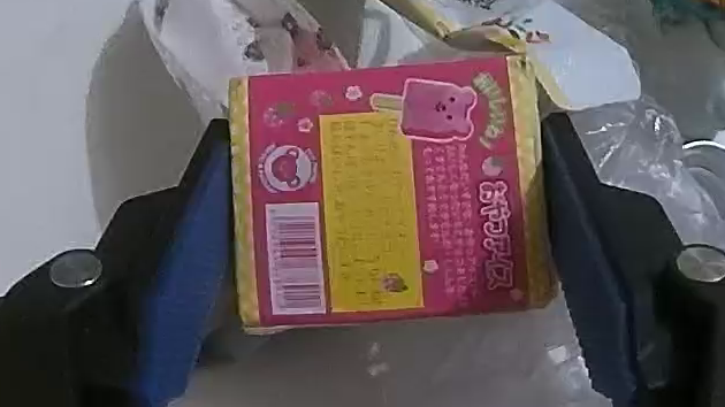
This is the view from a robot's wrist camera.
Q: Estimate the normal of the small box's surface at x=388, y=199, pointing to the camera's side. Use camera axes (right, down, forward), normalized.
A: x=-0.11, y=-0.04, z=-0.99
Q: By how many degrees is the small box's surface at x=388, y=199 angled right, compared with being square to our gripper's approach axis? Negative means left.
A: -7
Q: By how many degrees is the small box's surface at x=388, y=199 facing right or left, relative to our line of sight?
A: 4° left
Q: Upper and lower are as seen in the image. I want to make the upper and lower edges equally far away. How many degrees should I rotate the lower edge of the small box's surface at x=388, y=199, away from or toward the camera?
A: turn it 3° away from the camera
